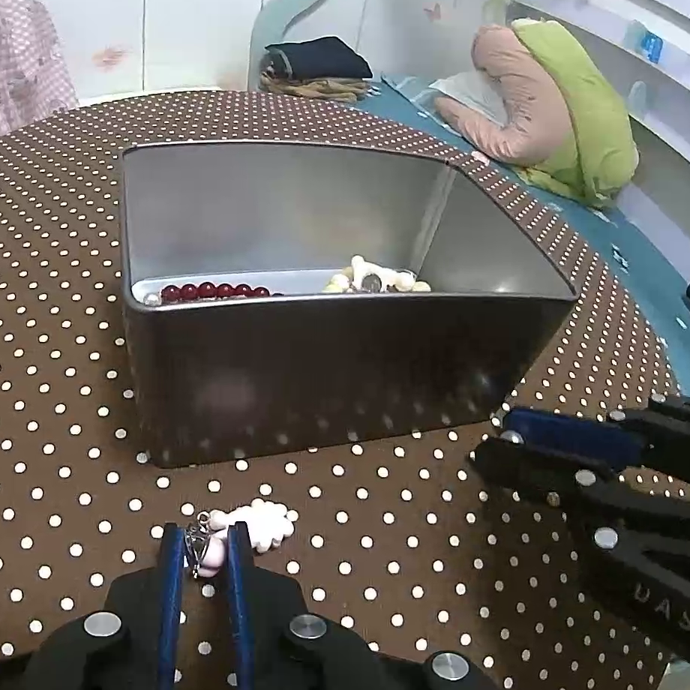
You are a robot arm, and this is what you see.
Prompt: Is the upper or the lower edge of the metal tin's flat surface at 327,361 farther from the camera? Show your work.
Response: Normal (right, down, forward): (0.34, 0.72, -0.60)
Result: The lower edge

